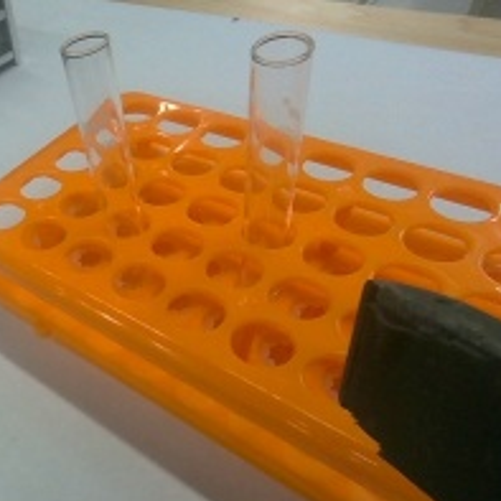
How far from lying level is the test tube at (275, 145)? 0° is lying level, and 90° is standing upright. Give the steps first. Ends: lower (266, 247); upper (285, 32)
Axis, upper to lower (right, down, forward): x=-0.03, y=0.65, z=0.76
Up: x=0.10, y=-0.73, z=-0.67
Result: 82°
